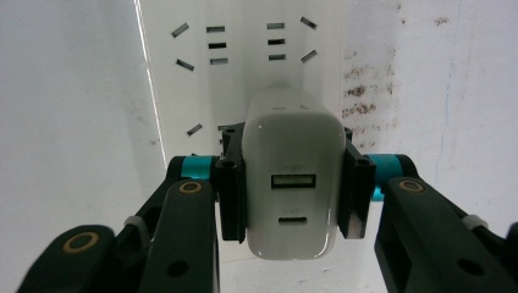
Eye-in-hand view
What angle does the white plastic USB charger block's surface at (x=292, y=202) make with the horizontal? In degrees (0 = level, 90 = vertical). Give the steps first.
Normal (right, down, forward): x=0.03, y=0.29, z=-0.96
Up: x=0.13, y=0.30, z=-0.94
Result: 6 degrees.
